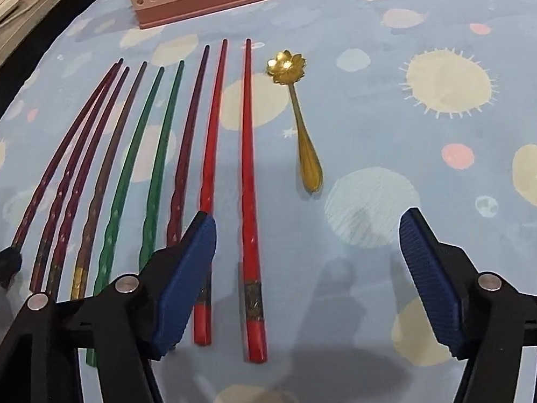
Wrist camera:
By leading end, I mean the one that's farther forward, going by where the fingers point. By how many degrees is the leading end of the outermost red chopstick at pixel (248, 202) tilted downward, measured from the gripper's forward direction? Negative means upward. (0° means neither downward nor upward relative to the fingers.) -33
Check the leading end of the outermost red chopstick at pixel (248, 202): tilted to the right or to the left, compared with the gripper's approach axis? Left.
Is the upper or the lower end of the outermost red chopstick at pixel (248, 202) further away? Upper.
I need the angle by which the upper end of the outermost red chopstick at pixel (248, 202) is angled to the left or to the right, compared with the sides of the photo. 2° left.
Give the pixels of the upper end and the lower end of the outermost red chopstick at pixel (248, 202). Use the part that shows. (248, 39) and (258, 362)
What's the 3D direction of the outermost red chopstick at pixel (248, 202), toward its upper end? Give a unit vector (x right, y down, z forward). x=-0.06, y=-0.86, z=0.51
